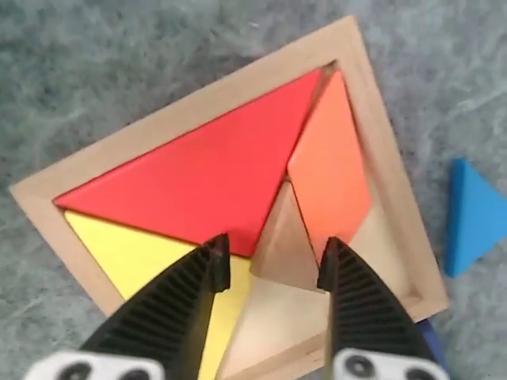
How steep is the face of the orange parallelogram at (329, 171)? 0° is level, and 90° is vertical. 3°
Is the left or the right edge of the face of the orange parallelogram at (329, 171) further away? right
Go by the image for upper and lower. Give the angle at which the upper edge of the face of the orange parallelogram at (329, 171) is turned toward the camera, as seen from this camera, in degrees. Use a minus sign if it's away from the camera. 12
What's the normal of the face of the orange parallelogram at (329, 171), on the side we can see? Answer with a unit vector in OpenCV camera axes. [0.14, 0.24, -0.96]
